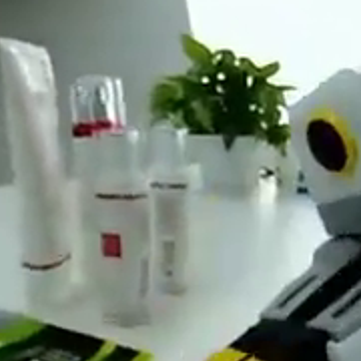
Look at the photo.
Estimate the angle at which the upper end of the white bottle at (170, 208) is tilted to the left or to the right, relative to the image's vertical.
Left by 2°.
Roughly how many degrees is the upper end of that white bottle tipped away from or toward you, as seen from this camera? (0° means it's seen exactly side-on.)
Toward by 8°.
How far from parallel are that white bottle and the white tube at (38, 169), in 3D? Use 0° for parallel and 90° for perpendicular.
2°.
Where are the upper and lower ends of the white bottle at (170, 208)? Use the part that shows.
(164, 125) and (170, 291)
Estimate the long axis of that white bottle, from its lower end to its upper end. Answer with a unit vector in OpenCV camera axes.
(-0.03, -1.00, -0.07)
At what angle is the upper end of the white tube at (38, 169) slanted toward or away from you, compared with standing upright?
0°.
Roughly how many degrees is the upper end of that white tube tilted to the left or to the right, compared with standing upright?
Left by 2°.
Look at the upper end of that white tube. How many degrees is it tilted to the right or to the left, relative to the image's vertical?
Left by 7°.
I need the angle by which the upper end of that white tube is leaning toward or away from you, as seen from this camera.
Toward by 4°.
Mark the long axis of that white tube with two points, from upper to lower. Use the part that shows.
(18, 36) and (51, 303)
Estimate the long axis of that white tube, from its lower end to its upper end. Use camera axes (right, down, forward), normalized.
(-0.04, -0.99, -0.10)
